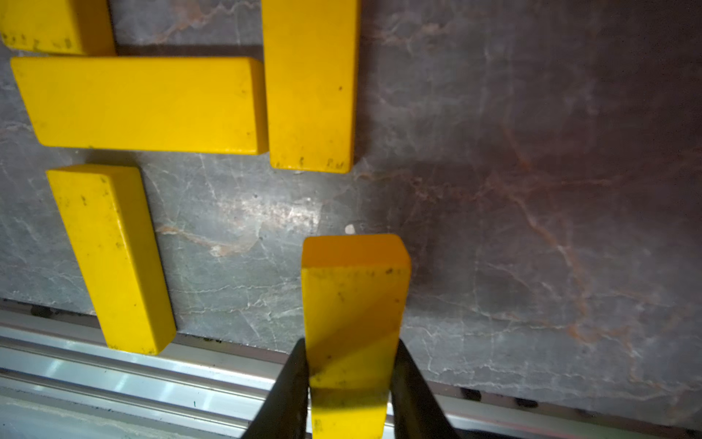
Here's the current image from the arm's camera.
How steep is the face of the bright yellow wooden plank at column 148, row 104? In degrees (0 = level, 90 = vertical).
2°.
